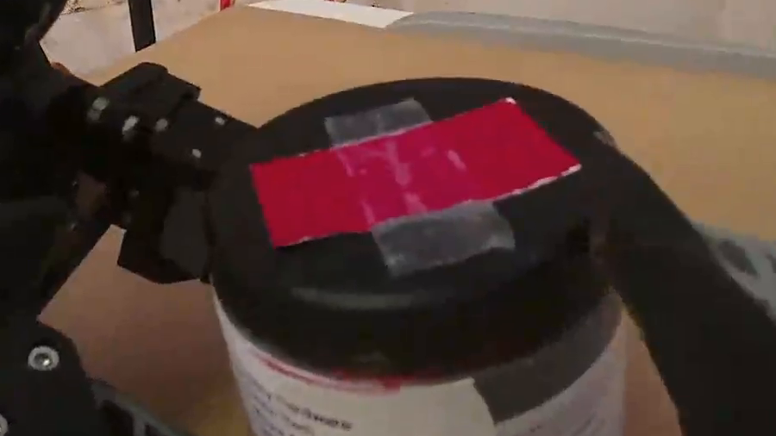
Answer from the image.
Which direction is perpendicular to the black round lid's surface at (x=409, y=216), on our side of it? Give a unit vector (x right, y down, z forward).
(-0.10, -0.81, -0.58)

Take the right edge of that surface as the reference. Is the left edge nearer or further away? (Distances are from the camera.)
Further away

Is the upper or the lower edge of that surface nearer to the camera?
The lower edge

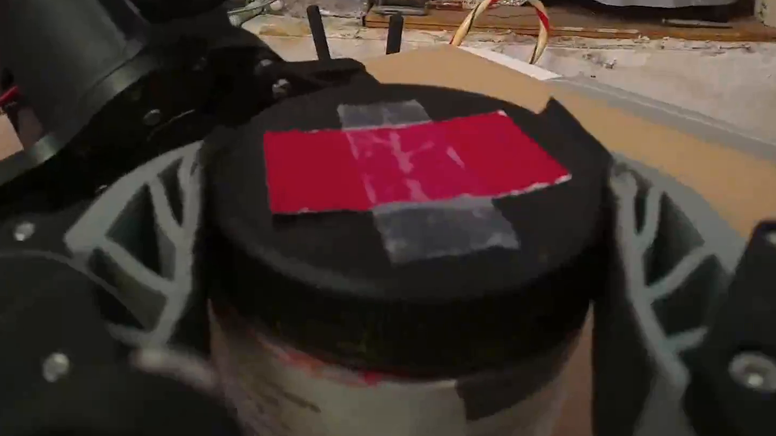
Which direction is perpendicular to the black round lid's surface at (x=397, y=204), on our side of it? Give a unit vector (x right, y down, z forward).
(0.02, -0.74, -0.67)

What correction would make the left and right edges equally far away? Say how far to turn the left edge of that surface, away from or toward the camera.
Turn it 2° away from the camera

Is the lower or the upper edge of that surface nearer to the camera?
The lower edge

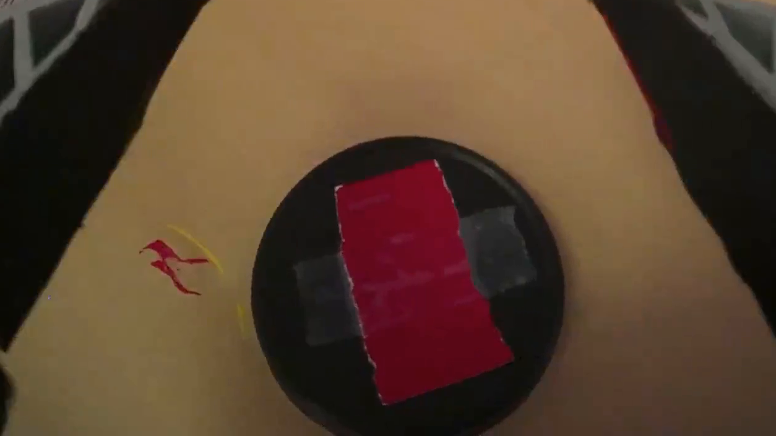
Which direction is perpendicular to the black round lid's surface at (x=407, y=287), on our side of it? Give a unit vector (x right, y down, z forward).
(-0.05, -0.37, -0.93)

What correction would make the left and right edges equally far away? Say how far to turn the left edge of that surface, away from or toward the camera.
Turn it 1° toward the camera

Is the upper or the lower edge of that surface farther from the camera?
The upper edge

